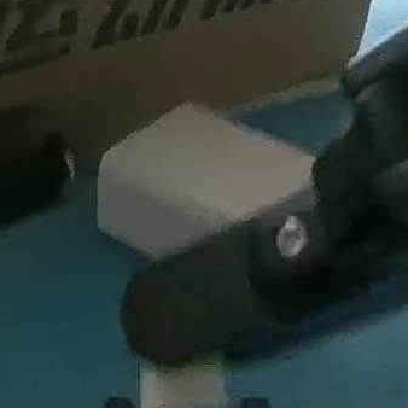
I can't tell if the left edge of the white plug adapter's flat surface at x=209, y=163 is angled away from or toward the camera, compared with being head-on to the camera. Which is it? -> Toward.
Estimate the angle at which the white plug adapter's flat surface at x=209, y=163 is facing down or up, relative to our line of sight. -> 58° up.
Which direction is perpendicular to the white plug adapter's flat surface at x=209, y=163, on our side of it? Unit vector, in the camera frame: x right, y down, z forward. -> x=0.11, y=-0.82, z=-0.56
